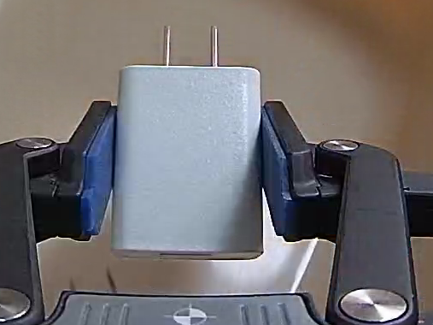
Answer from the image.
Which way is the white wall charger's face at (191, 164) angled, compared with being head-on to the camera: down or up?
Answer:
Up.
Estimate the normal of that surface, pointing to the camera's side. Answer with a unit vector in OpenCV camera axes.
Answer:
[0.01, -0.21, -0.98]
